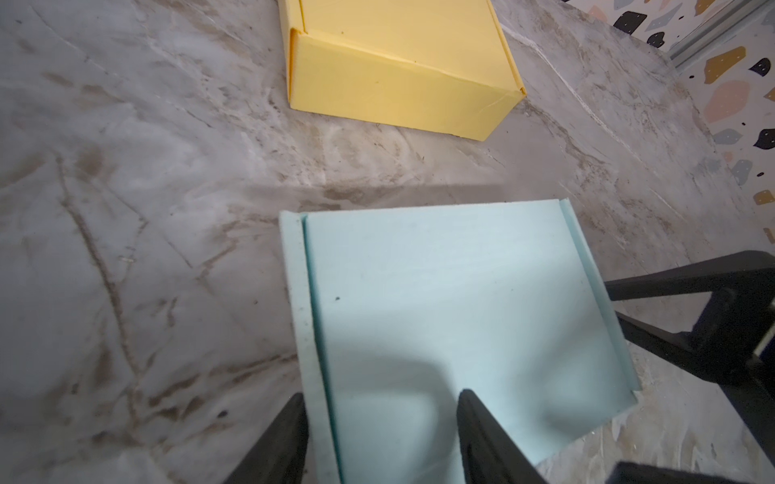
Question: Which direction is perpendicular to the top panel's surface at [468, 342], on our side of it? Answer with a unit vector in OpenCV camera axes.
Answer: (0.36, -0.35, -0.87)

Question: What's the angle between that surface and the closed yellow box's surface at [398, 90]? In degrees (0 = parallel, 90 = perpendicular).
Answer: 86°

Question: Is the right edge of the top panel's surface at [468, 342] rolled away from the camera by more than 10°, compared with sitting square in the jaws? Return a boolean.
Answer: True

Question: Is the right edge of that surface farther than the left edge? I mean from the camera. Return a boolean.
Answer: True

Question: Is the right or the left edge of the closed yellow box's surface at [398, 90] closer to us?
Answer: Left

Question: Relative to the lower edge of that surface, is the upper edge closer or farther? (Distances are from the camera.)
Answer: Closer

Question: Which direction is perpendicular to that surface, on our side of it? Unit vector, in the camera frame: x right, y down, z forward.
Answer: (0.21, 0.91, -0.36)

